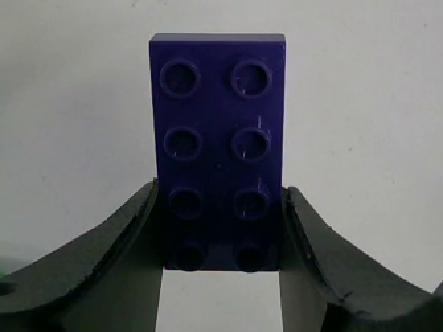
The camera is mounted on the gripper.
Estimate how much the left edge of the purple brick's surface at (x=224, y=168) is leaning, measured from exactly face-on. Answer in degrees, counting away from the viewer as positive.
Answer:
2
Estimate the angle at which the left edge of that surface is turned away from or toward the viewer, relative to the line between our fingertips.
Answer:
0 degrees
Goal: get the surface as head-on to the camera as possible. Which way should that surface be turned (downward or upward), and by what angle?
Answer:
Turn it 25 degrees up
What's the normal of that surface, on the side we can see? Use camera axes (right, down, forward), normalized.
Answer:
x=-0.04, y=0.42, z=-0.91
